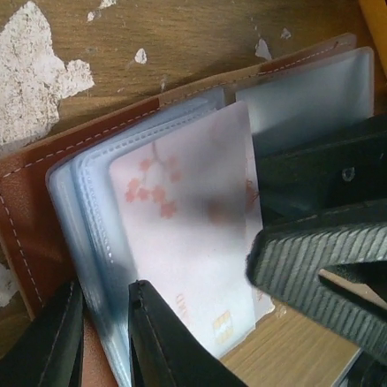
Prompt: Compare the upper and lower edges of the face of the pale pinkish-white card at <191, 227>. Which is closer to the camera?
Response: upper

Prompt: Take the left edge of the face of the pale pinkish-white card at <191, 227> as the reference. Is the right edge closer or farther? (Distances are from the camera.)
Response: farther

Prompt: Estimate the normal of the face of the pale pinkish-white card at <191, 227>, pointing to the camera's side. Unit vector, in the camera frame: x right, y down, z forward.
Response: [0.71, 0.19, -0.67]

